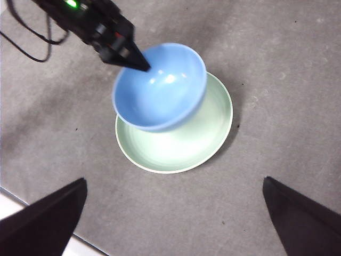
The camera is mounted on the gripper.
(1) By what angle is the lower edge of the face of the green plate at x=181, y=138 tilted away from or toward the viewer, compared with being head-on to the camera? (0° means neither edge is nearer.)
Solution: 24° toward
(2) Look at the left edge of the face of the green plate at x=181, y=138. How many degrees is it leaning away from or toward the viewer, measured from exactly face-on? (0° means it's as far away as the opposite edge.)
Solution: 11° away
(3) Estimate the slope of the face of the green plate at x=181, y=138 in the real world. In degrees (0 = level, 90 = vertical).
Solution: 2°
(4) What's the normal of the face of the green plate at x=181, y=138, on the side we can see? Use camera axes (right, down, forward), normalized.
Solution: (-0.22, -0.45, -0.87)
